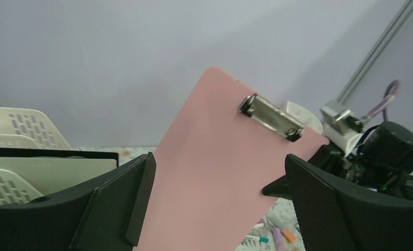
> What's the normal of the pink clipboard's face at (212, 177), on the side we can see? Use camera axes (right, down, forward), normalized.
(0.11, 0.41, -0.91)
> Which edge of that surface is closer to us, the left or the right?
the left edge
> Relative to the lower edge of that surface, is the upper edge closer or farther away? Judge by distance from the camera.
closer
